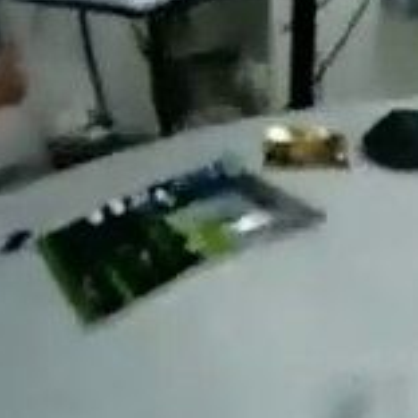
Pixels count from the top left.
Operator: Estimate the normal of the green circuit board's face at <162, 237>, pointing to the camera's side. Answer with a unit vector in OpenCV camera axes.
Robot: (-0.11, -0.84, -0.53)
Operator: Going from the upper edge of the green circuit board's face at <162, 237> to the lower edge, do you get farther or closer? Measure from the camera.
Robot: closer
